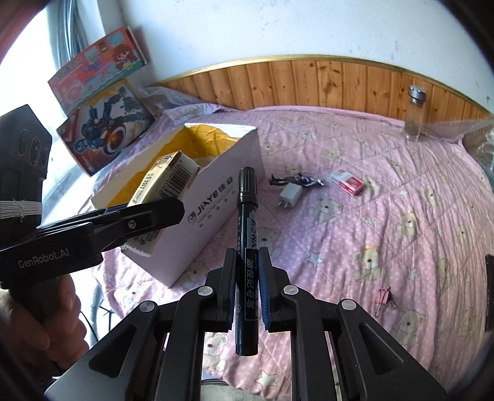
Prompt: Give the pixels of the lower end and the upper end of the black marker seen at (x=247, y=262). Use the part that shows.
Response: (x=247, y=356) and (x=246, y=167)

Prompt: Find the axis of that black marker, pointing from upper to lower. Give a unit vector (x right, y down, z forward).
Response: [0.01, 0.86, -0.52]

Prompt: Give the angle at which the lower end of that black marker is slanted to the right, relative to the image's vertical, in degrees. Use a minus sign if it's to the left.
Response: 0

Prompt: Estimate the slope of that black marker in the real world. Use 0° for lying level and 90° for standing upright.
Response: 13°

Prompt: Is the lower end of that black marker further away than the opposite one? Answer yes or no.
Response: No

